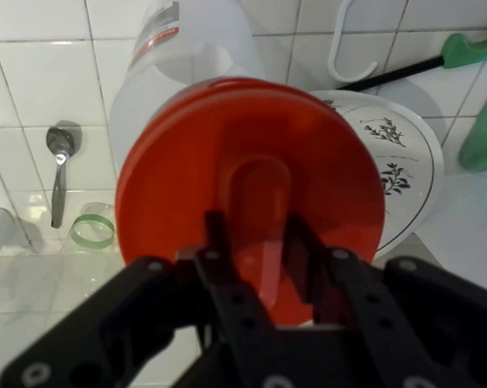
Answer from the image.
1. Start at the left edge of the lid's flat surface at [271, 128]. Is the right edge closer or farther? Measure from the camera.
Farther
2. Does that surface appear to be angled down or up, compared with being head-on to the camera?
Down
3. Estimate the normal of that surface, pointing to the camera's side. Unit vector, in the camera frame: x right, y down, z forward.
x=0.19, y=0.41, z=-0.89
